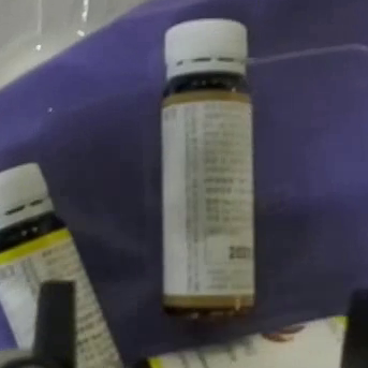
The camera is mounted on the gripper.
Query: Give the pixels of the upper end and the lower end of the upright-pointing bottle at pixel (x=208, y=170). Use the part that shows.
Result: (x=204, y=19) and (x=211, y=316)
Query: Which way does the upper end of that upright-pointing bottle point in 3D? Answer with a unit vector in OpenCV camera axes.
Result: x=-0.03, y=-0.98, z=0.17
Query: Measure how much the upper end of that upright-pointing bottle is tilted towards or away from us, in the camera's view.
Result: 11° away
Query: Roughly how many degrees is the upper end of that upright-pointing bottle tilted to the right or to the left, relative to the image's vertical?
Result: 1° left
